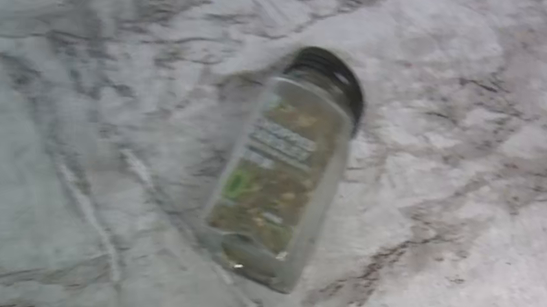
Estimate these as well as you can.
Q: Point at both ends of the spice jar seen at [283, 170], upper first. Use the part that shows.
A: [332, 53] and [240, 274]
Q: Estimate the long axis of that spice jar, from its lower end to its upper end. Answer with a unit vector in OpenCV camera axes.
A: (0.42, -0.78, 0.47)
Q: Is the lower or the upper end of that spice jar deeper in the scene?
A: Upper
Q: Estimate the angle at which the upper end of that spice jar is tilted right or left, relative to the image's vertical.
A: 23° right
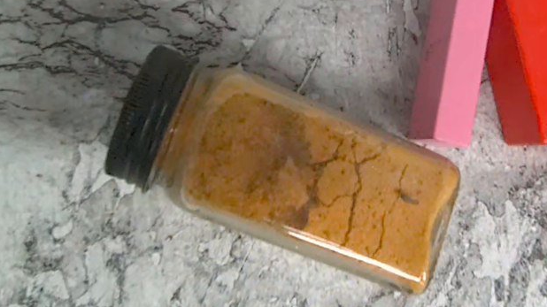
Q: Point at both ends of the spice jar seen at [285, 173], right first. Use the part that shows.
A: [444, 237] and [122, 107]
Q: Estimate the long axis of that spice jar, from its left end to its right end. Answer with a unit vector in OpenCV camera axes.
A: (0.92, 0.36, 0.14)
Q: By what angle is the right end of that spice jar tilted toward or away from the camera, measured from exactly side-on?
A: 10° away
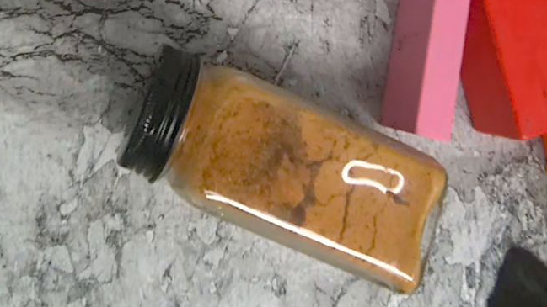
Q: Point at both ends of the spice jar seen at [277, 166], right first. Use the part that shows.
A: [431, 239] and [141, 101]
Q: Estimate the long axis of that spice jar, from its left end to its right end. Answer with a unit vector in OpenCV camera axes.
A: (0.87, 0.36, 0.33)
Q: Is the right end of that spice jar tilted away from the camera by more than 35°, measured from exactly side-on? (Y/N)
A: N
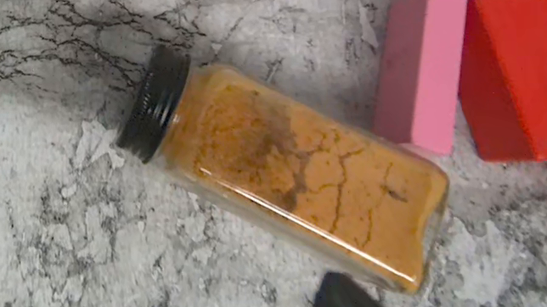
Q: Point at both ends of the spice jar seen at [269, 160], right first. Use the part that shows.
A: [434, 250] and [137, 88]
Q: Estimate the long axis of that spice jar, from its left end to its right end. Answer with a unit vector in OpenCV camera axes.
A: (0.86, 0.42, 0.30)
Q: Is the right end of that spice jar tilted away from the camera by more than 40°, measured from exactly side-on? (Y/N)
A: N
